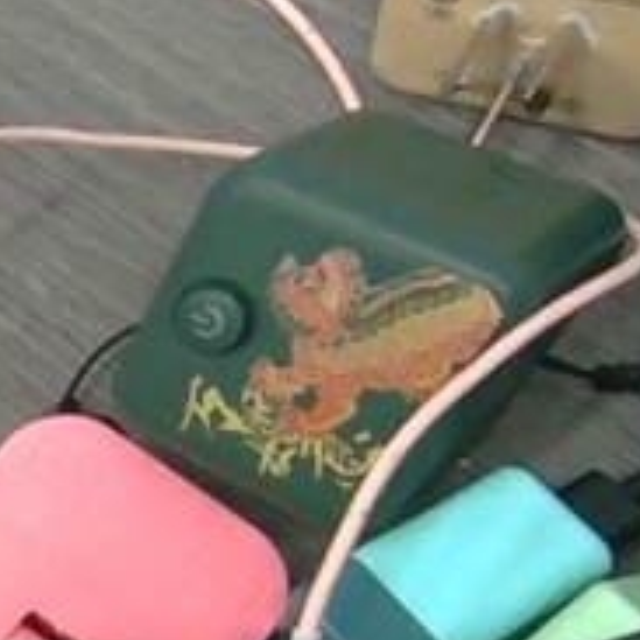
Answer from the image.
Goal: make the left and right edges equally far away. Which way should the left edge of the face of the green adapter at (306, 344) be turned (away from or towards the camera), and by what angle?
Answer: turn it towards the camera by 21°
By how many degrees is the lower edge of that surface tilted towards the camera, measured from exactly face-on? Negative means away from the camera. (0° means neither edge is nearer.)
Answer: -14
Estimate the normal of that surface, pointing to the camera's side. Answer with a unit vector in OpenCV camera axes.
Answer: [-0.34, 0.21, -0.91]
